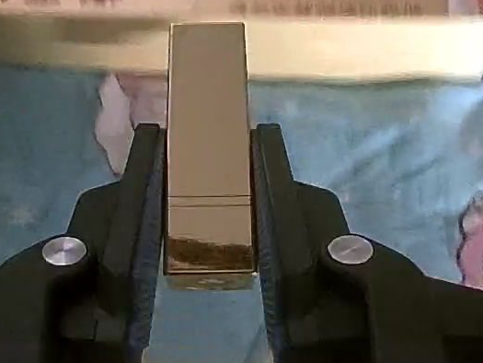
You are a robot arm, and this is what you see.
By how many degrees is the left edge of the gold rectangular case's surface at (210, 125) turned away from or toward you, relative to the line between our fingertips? Away from me by 2 degrees
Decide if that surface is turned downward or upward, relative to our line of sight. Upward
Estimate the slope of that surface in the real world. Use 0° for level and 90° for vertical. 7 degrees
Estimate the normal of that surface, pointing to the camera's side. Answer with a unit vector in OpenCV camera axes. x=0.02, y=-0.41, z=-0.91
